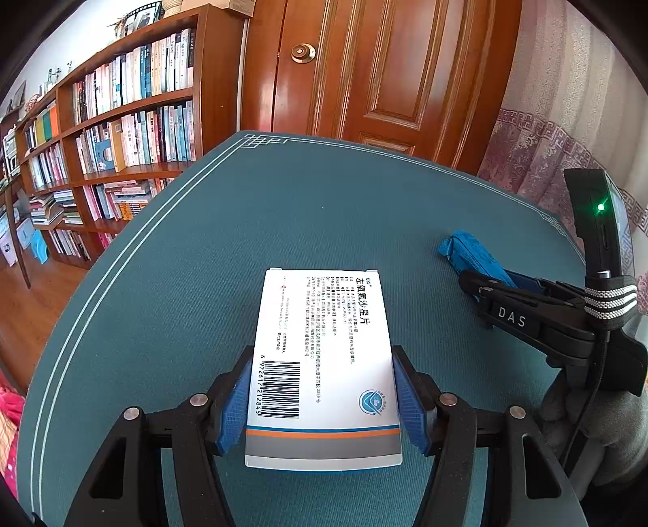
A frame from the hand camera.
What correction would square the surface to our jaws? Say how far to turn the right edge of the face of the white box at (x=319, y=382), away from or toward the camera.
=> Turn it 3 degrees toward the camera.
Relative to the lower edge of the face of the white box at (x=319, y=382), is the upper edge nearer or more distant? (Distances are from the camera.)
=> More distant.
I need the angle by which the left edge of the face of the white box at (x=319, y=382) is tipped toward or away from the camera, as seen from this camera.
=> 3 degrees toward.
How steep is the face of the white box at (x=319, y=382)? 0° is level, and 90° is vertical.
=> 5 degrees.
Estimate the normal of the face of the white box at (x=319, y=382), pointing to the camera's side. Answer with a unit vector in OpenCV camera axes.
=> x=0.06, y=-0.66, z=-0.75
